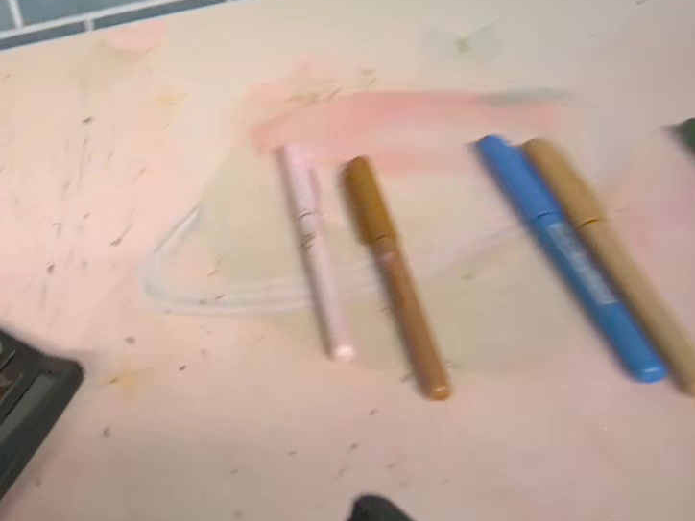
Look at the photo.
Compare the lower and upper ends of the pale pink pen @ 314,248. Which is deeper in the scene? Upper
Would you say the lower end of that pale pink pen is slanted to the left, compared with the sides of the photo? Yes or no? No
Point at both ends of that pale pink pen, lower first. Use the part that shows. 340,361 and 290,143
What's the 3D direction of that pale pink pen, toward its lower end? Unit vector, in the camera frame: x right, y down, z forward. (0.18, 0.78, -0.60)
